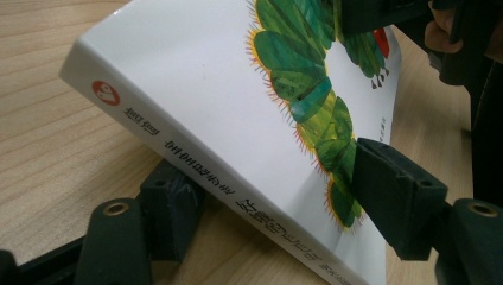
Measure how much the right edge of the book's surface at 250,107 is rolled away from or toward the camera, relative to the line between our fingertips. 38 degrees away
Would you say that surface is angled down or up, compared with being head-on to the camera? Up
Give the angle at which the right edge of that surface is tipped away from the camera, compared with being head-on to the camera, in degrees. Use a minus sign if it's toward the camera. 41
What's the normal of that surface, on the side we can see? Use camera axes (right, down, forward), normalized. x=0.62, y=-0.21, z=-0.76
